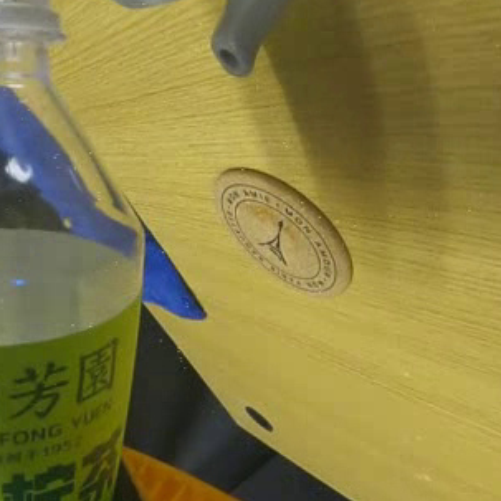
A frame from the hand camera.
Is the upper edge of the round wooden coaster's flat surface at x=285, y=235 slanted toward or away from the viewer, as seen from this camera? toward
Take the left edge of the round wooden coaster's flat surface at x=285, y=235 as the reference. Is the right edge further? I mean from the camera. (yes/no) no
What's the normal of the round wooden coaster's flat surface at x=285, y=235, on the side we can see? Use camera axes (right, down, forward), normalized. (-0.63, 0.66, -0.41)
